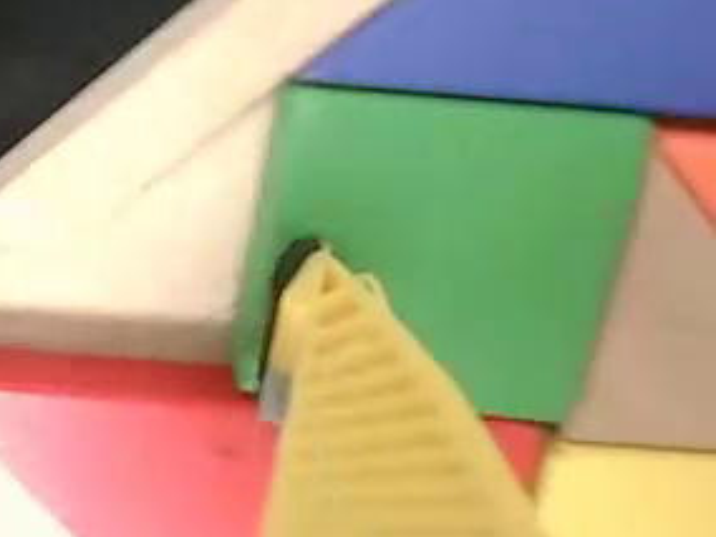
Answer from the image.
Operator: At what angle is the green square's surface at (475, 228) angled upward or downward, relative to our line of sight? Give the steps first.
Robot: Normal (right, down, forward): (0.25, 0.38, -0.89)
Result: 22 degrees down
